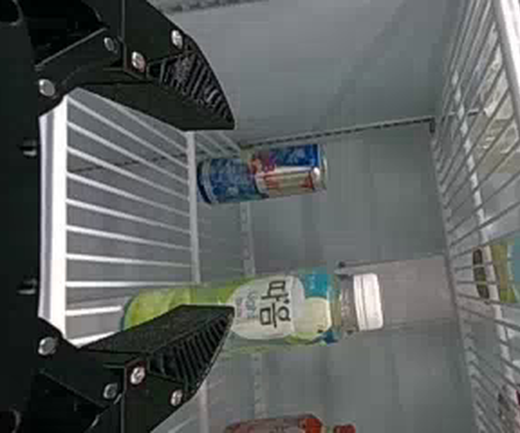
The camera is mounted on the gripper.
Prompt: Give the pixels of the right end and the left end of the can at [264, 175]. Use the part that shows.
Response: [326, 165] and [197, 186]

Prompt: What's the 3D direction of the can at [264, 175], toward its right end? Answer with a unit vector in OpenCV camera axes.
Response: [0.94, -0.15, -0.29]

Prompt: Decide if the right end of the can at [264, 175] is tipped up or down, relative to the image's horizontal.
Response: up

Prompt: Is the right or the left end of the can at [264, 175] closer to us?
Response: right

